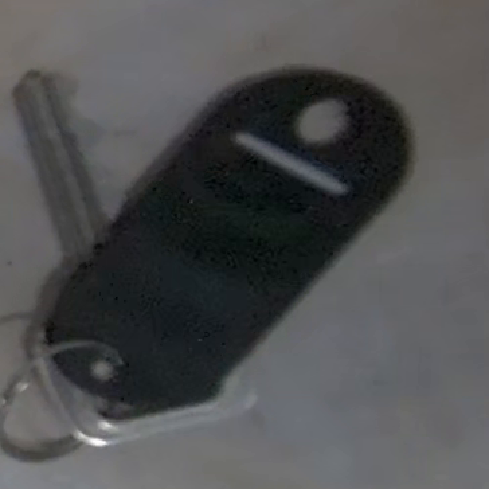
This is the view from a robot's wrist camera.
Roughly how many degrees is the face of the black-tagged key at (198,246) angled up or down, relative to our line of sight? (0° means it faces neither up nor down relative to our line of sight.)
2 degrees up
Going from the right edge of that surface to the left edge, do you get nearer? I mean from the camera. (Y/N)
Y
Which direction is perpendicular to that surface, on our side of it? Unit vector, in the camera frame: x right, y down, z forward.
[0.36, -0.03, -0.93]
